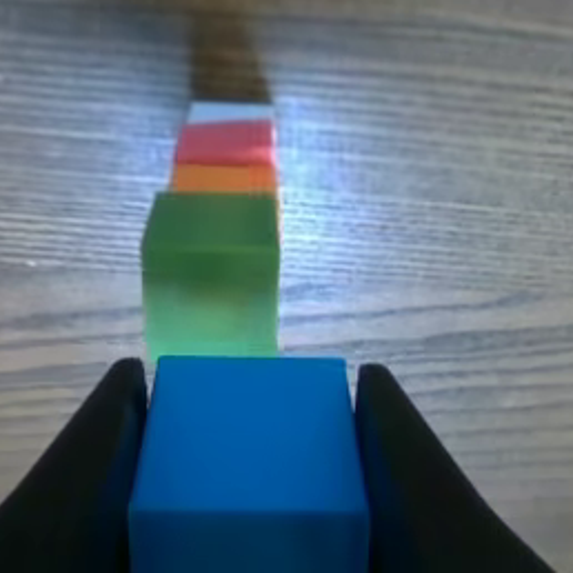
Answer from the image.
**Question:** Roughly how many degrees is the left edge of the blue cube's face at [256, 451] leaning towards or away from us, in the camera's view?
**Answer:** 2 deg towards us.

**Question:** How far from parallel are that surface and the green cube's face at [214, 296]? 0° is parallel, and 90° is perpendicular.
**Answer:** 78 deg.

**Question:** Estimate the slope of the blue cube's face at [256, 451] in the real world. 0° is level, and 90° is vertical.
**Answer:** 81 deg.

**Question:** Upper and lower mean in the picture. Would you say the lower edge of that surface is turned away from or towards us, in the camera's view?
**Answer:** Towards us.

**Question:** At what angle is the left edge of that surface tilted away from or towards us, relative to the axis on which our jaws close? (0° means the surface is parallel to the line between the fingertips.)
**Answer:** 0 deg.

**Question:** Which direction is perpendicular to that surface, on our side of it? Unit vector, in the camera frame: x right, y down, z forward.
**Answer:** x=0.04, y=-0.80, z=-0.60

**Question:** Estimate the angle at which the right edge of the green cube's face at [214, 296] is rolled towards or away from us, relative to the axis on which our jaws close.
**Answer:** 0 deg.

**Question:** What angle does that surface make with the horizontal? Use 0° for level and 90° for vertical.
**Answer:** 4 deg.

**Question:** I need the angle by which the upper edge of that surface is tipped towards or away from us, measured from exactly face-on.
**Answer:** 25 deg towards us.

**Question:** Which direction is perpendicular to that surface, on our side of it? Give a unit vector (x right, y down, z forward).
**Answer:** x=0.04, y=0.41, z=-0.91

